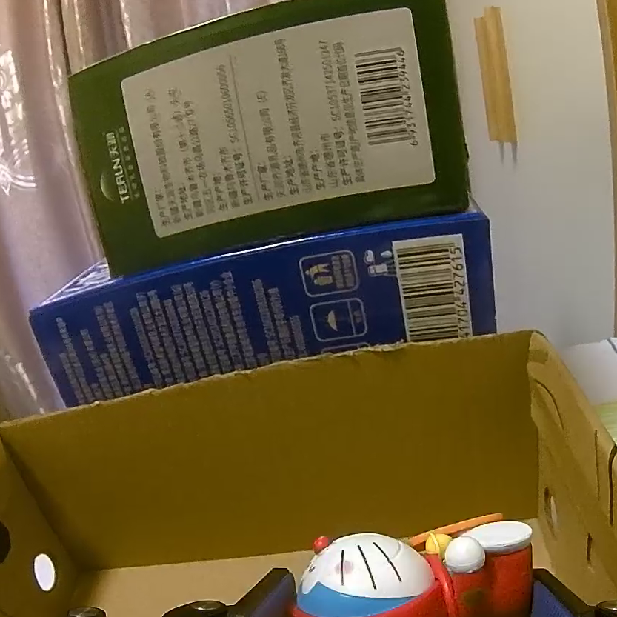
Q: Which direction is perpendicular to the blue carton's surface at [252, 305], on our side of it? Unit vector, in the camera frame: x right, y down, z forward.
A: x=-0.15, y=0.34, z=-0.93
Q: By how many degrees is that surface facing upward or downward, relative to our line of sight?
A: 20° down
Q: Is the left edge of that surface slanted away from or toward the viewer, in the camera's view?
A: away
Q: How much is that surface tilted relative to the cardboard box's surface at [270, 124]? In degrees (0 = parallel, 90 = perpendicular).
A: 1°
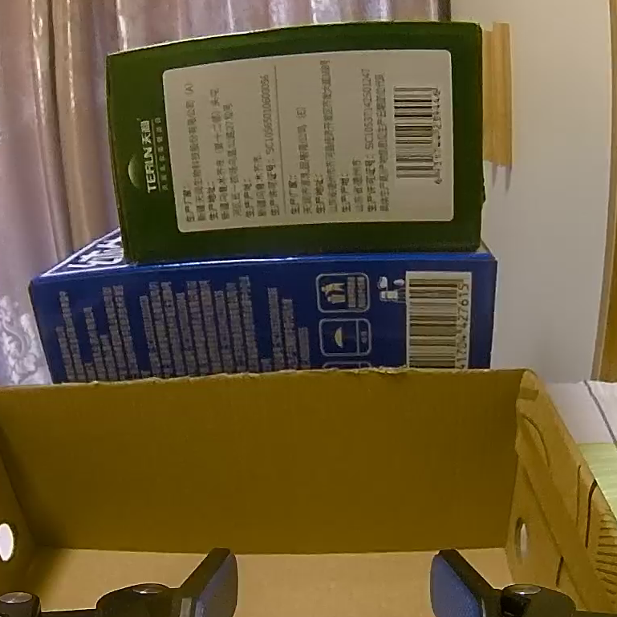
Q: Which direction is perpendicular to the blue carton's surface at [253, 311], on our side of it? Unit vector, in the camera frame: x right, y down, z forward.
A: x=-0.11, y=0.32, z=-0.94
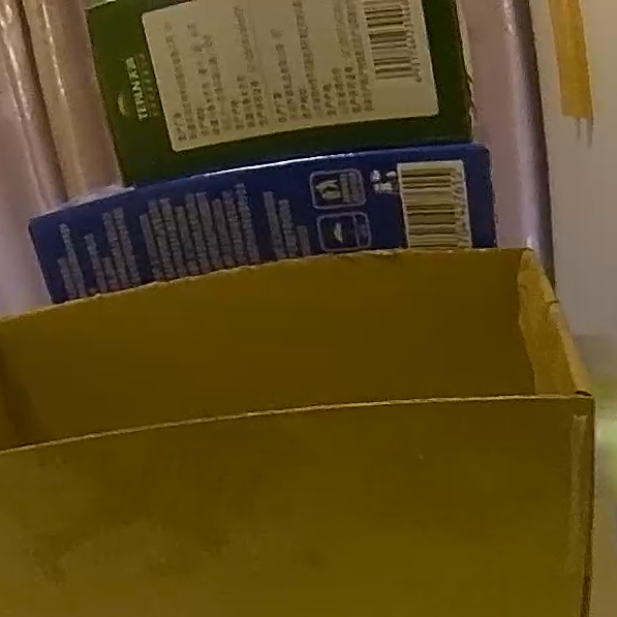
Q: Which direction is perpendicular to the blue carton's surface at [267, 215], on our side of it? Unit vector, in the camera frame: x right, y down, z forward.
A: x=-0.21, y=0.29, z=-0.94
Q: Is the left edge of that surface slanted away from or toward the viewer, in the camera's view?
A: away
